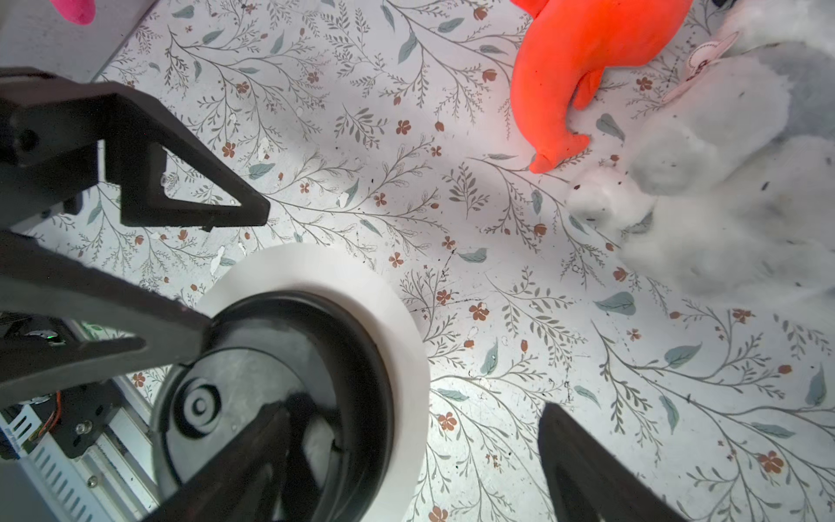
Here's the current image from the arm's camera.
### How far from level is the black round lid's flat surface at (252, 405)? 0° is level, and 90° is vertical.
2°

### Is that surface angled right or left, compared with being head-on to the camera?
Left

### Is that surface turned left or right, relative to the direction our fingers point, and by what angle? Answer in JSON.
{"direction": "left", "degrees": 8}

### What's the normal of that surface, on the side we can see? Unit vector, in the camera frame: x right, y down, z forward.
(-0.11, -0.11, -0.99)

